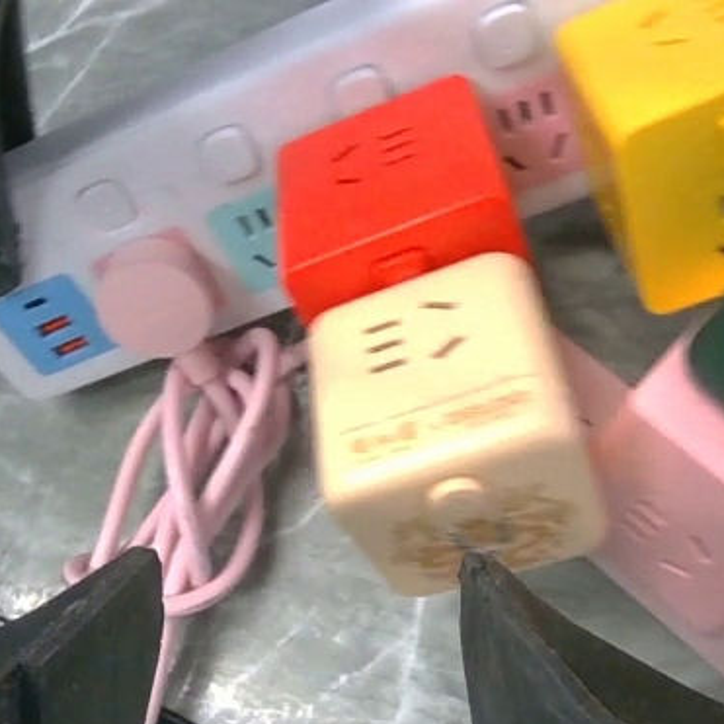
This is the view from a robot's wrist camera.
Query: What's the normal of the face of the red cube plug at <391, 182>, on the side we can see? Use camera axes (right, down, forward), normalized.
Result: [-0.33, -0.63, -0.71]
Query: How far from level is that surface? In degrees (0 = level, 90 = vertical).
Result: 28 deg
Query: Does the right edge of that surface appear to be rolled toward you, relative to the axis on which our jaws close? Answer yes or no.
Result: Yes
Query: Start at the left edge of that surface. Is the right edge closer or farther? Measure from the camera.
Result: Closer
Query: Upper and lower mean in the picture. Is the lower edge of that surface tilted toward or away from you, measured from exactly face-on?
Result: Toward me
